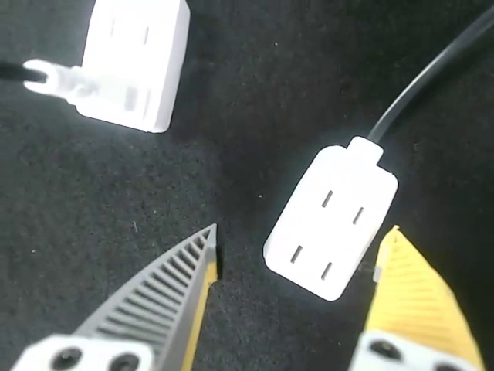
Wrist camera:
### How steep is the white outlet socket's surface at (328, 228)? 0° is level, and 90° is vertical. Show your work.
Normal (right, down, forward): x=-0.06, y=0.01, z=-1.00
Up: x=-0.04, y=0.09, z=-1.00
Result: 5°

